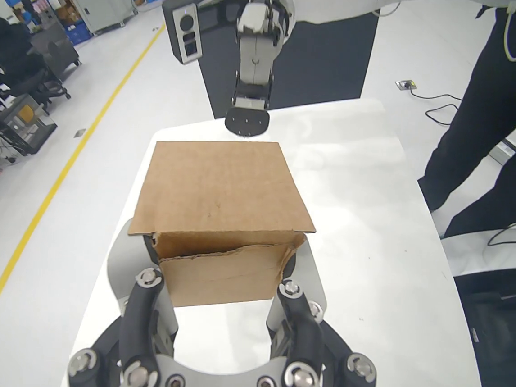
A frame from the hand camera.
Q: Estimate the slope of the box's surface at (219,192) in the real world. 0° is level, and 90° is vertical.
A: 18 degrees
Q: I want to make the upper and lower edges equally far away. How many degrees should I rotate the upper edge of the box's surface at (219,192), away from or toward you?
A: turn it toward me by 47 degrees
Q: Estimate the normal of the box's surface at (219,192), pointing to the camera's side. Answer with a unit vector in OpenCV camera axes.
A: [0.17, -0.73, -0.67]
